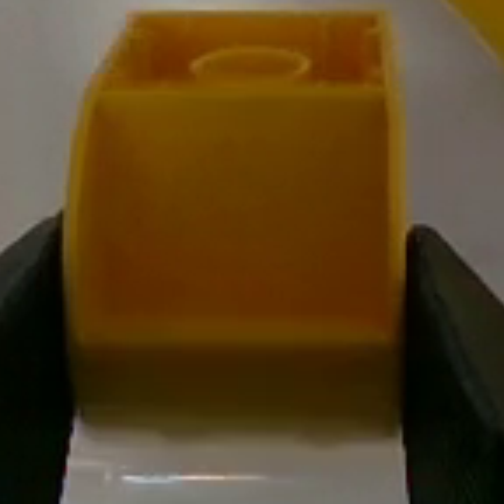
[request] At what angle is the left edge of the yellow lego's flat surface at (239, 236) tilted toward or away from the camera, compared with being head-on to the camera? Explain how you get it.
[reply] Normal (right, down, forward): [-0.04, -0.13, -0.99]
Result: Away by 3°.
